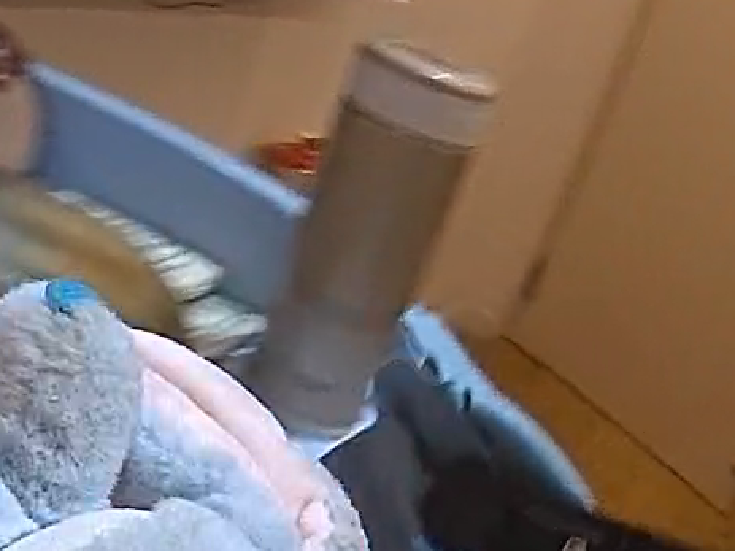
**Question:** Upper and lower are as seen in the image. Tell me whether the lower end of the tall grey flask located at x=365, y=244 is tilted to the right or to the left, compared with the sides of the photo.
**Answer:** To the left.

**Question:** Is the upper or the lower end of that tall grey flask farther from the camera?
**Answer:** The lower end.

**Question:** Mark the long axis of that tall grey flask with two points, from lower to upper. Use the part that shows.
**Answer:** x=294, y=431 and x=430, y=54

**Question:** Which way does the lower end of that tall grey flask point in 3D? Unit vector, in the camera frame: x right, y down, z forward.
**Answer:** x=-0.34, y=0.87, z=0.36

